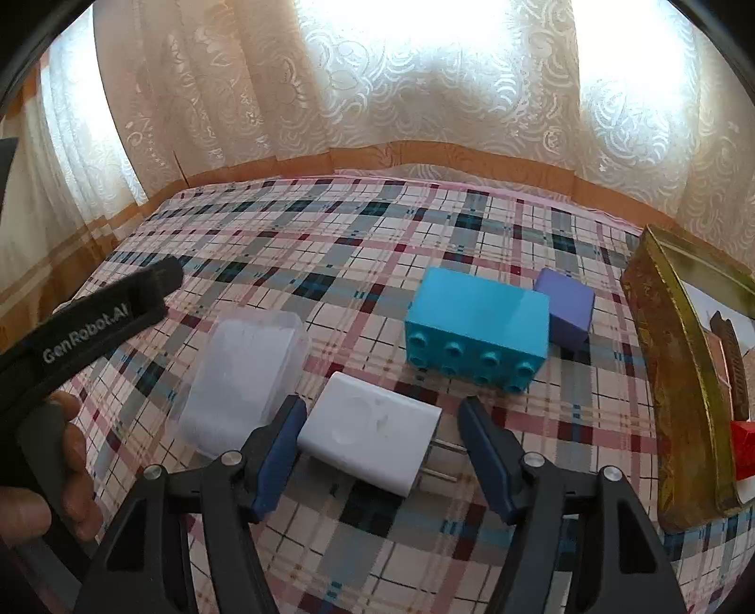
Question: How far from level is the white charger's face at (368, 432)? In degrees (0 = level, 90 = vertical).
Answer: 4 degrees

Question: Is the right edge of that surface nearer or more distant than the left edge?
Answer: nearer

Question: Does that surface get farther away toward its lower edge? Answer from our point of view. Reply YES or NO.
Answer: NO

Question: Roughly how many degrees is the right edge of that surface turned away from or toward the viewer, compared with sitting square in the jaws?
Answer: 6 degrees toward

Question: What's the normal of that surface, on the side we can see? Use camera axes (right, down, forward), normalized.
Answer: [-0.11, -0.62, -0.77]

